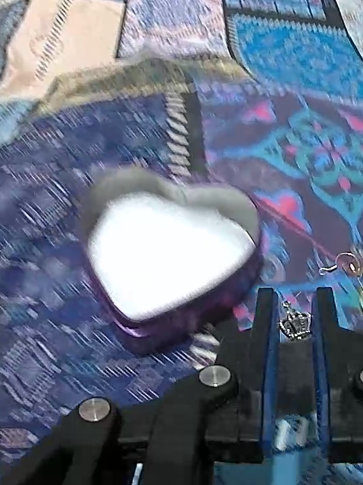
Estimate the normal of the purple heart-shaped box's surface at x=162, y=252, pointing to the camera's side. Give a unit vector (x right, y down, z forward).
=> x=-0.04, y=-0.66, z=-0.75
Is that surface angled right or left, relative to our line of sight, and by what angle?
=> left by 6 degrees
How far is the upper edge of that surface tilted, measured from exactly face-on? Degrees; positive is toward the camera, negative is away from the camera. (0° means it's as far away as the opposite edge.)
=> -40
